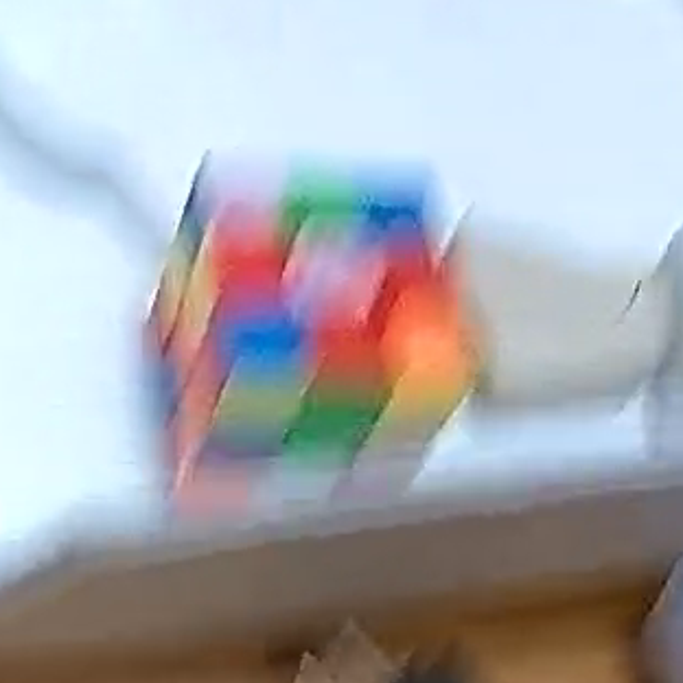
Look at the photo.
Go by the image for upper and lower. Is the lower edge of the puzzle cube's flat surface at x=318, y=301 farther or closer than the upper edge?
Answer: closer
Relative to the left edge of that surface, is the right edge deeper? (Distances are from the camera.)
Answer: yes
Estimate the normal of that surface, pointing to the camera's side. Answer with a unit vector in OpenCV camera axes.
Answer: [0.31, -0.54, -0.78]
